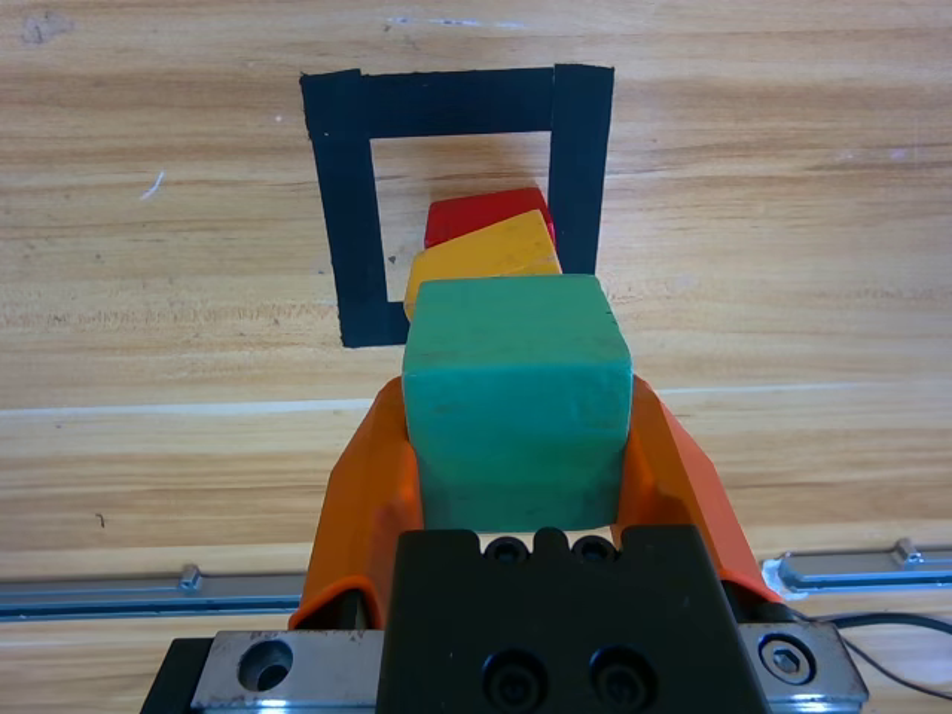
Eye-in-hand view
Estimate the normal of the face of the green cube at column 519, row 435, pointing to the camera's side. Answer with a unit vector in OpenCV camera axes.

(-0.01, 0.49, -0.87)

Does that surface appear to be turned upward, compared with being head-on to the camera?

no

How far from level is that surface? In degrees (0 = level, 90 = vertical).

3°

